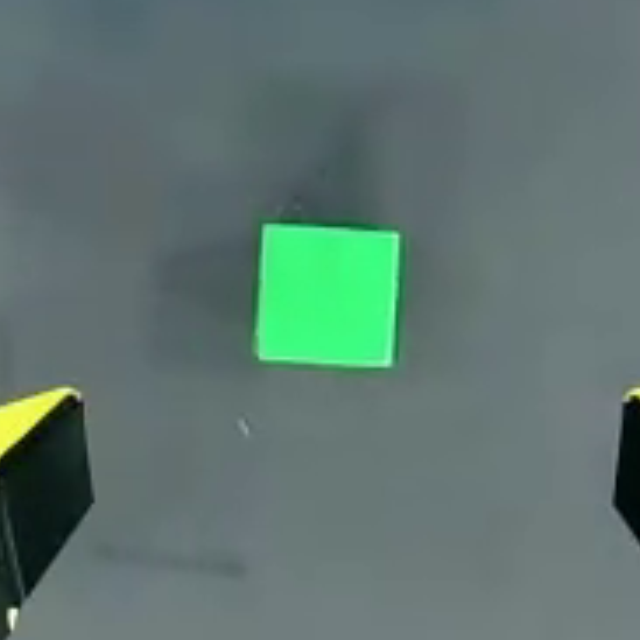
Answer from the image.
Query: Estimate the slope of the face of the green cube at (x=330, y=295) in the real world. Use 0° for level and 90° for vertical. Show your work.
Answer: Normal (right, down, forward): x=0.00, y=0.10, z=-0.99
Up: x=-0.03, y=0.11, z=-0.99
Result: 2°
